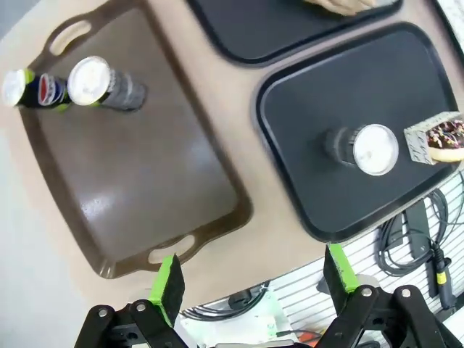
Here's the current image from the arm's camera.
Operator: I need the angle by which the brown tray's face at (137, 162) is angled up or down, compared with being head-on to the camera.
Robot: down by 8°
